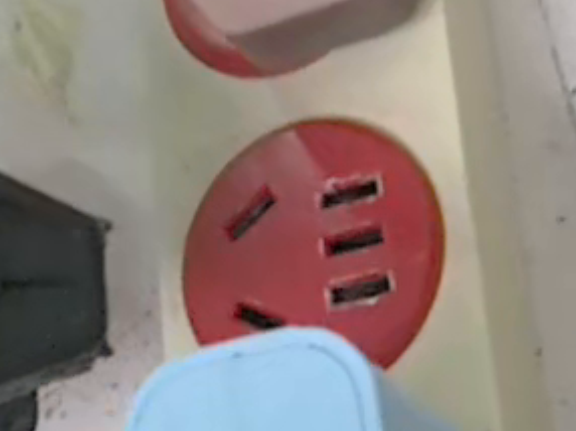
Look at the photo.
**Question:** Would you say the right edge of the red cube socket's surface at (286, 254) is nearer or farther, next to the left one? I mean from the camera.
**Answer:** Nearer

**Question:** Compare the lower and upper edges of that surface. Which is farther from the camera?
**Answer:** Upper

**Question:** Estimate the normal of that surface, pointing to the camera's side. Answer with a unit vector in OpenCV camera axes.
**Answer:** (-0.38, -0.31, -0.87)

